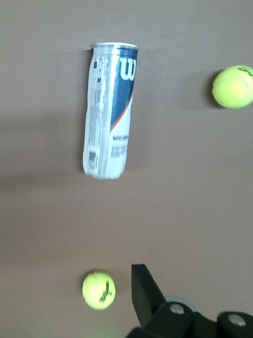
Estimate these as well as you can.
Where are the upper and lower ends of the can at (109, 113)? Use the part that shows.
(115, 42) and (103, 178)
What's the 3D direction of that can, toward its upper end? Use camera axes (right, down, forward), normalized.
(0.10, -0.95, -0.29)
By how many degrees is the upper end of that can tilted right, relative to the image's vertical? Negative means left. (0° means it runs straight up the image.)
5
